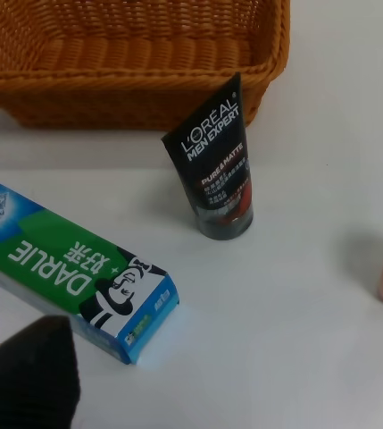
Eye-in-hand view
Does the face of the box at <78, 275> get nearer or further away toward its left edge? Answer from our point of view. Further away.
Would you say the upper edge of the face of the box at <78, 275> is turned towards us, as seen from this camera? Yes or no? No.
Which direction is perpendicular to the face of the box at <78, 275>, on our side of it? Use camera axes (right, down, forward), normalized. x=-0.15, y=-0.60, z=-0.78
